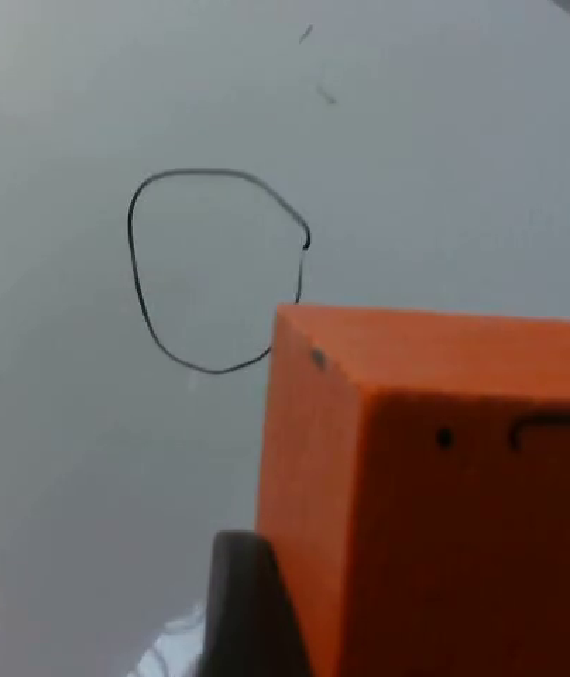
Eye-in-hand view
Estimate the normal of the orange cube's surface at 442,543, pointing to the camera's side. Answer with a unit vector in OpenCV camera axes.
(0.06, 0.14, -0.99)

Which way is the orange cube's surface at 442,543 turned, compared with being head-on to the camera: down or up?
Down

